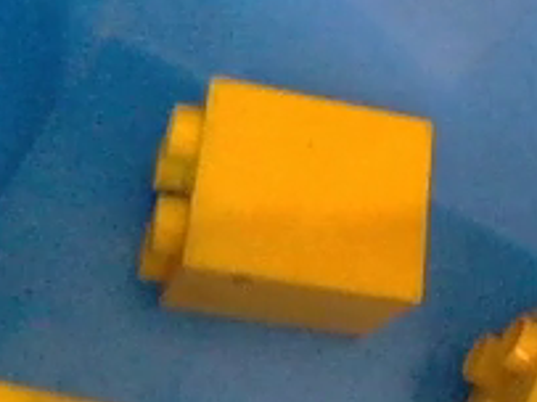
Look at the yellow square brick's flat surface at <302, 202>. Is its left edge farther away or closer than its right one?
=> Closer.
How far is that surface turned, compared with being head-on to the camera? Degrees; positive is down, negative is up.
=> -15
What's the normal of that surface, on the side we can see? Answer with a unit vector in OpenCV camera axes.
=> x=0.18, y=-0.25, z=-0.95
